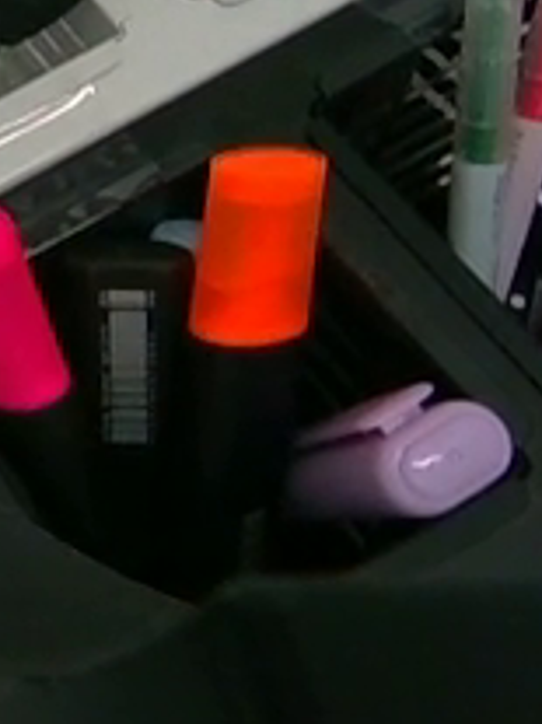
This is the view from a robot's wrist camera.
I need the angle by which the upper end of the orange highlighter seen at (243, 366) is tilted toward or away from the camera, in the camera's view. 25 degrees toward.
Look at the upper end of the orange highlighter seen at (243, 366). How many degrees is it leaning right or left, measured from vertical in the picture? 8 degrees right.
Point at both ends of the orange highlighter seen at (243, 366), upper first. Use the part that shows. (275, 145) and (209, 593)
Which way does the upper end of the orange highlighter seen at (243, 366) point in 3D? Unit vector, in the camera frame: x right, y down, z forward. [0.15, -0.90, -0.40]
